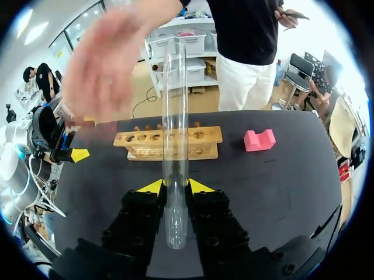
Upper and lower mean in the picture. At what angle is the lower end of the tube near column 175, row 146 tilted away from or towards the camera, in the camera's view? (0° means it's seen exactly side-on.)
5° towards
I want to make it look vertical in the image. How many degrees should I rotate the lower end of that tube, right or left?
0°
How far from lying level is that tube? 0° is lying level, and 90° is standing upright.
27°
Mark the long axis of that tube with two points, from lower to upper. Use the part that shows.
column 175, row 248 and column 176, row 42
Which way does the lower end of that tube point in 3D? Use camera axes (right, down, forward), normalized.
[0.00, 1.00, -0.09]
